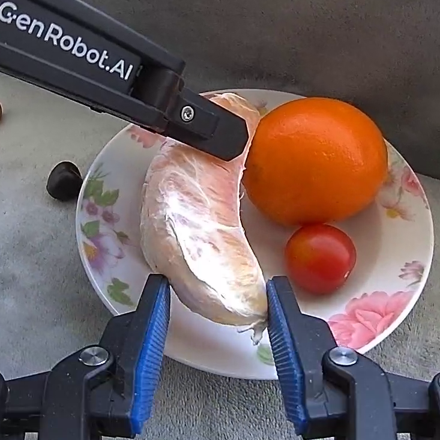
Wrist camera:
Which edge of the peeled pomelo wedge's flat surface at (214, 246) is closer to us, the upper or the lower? the lower edge
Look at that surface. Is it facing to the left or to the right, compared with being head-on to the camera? right
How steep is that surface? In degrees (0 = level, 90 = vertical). 32°
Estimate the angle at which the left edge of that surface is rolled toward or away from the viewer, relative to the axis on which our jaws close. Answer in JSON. {"direction": "toward", "degrees": 31}
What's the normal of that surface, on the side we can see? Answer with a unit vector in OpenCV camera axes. x=0.53, y=-0.54, z=-0.66
